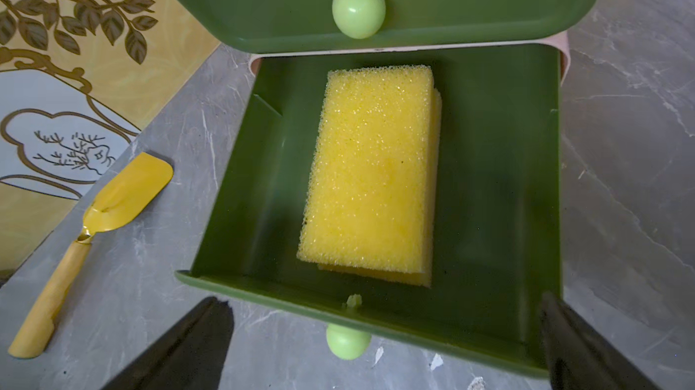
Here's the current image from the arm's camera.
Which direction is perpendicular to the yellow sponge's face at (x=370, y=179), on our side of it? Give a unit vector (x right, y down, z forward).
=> (-0.31, -0.21, -0.93)
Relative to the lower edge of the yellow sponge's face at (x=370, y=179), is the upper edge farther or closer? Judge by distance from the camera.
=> Farther
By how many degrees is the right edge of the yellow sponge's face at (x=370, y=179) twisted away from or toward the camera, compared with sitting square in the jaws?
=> 14 degrees toward
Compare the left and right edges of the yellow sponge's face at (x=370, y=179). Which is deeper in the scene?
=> Left
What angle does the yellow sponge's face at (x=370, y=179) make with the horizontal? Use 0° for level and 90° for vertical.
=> 5 degrees
